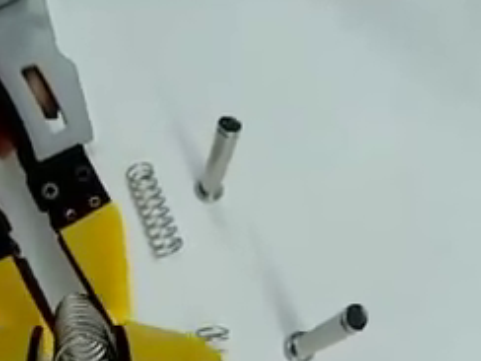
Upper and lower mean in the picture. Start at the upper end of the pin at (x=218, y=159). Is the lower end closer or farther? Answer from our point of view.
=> farther
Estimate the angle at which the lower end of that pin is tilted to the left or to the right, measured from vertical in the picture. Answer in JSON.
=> {"direction": "left", "degrees": 19}
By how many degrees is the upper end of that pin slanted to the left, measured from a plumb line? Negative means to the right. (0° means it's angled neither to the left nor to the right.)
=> -1
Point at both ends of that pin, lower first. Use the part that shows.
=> (x=204, y=200) and (x=232, y=117)
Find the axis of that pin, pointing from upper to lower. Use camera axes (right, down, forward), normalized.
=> [-0.25, 0.53, 0.81]
